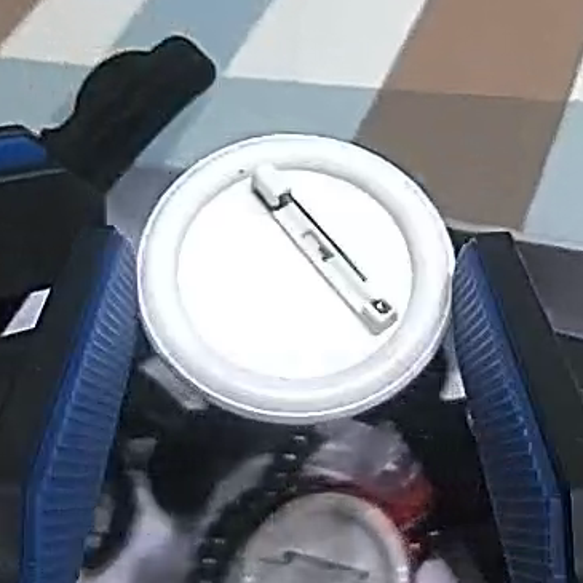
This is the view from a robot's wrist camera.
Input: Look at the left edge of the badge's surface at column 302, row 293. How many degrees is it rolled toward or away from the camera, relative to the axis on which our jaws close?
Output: 1 degree away
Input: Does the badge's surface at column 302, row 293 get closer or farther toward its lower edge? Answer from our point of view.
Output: closer
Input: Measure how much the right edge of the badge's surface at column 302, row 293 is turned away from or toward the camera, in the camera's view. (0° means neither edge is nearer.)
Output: 0 degrees
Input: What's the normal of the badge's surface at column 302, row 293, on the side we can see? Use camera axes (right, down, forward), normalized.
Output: (-0.02, -0.38, -0.92)
